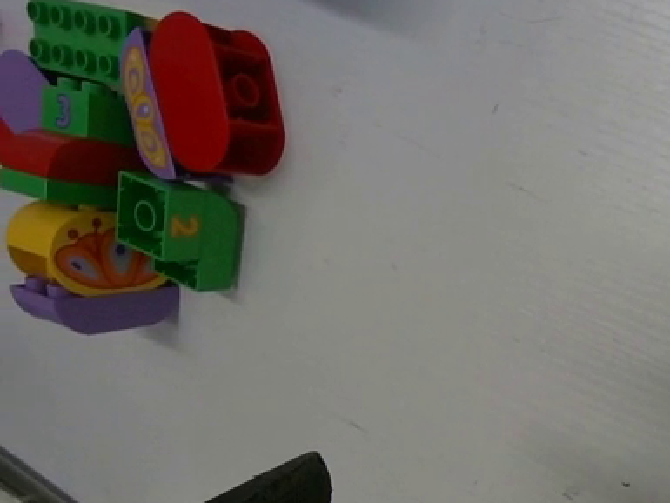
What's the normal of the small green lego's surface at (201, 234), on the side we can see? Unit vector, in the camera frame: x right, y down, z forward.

(0.72, 0.29, -0.63)

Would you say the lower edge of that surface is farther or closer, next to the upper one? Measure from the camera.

Farther

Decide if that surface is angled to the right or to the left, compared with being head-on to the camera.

Right

